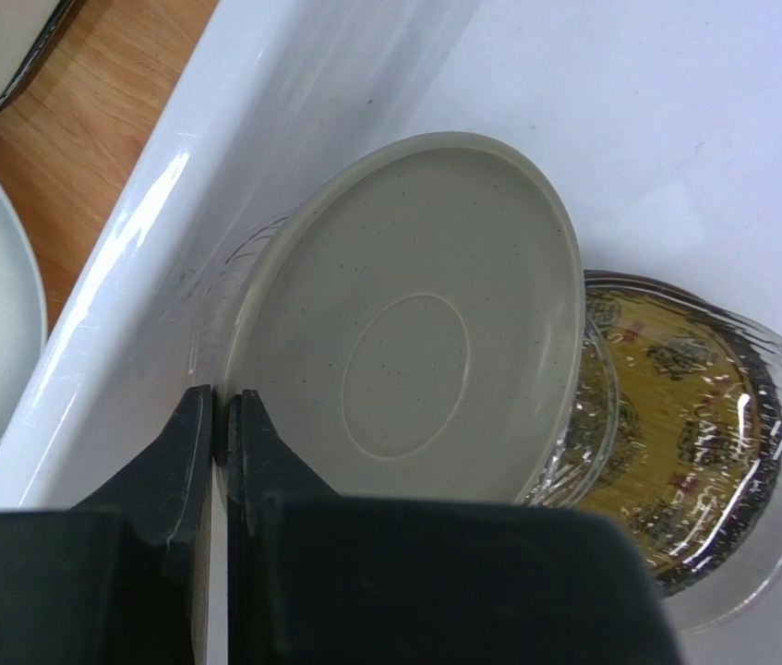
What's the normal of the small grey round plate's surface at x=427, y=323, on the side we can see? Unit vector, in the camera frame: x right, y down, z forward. [0.59, 0.26, -0.76]
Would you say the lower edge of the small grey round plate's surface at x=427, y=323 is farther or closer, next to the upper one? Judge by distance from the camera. Farther
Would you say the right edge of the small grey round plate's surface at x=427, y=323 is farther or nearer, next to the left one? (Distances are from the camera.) Farther
